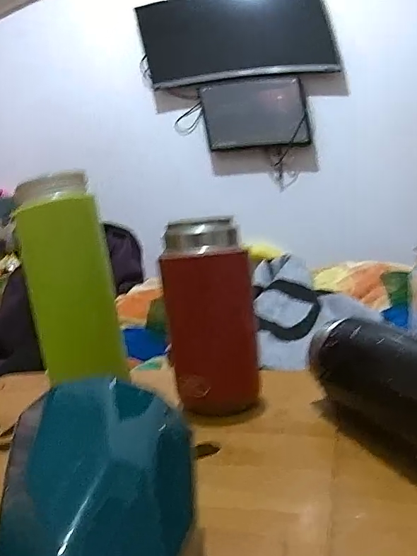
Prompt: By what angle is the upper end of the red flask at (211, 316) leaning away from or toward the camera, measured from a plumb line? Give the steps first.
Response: Ends: upper (198, 219); lower (220, 414)
Axis, lower to upper (right, down, forward): x=-0.11, y=-0.99, z=-0.07
Up: x=-0.09, y=-0.99, z=-0.12
Result: 3° away

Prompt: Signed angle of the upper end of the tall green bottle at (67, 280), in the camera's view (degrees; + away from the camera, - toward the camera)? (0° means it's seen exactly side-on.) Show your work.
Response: Ends: upper (44, 176); lower (92, 386)
Axis, lower to upper (right, down, forward): x=-0.13, y=-0.99, z=-0.10
Result: -3

